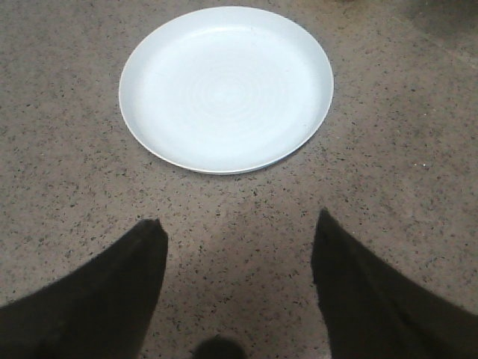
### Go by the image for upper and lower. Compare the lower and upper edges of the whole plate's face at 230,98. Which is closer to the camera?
lower

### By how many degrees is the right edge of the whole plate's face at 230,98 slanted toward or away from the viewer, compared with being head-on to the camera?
5° toward

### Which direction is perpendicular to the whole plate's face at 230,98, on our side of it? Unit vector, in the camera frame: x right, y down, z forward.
(-0.04, -0.43, -0.90)

